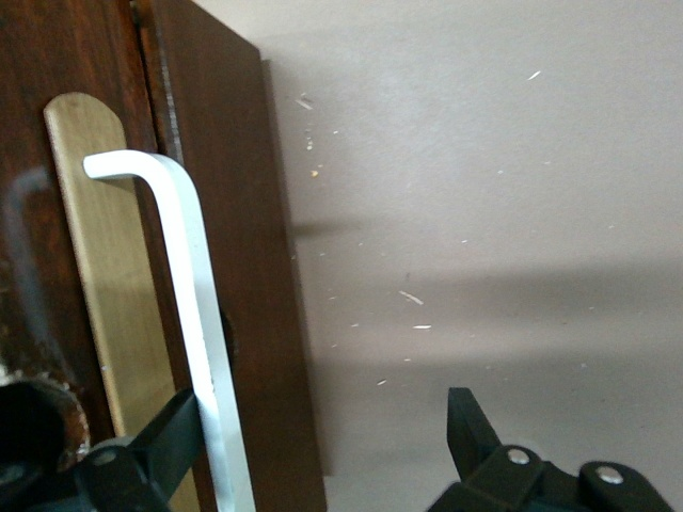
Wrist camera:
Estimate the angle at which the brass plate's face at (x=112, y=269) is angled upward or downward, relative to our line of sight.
7 degrees upward

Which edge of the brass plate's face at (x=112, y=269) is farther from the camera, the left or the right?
The right edge

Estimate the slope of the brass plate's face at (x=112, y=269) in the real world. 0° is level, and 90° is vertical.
80 degrees

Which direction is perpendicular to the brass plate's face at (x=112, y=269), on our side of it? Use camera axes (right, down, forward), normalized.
x=0.89, y=-0.11, z=-0.45

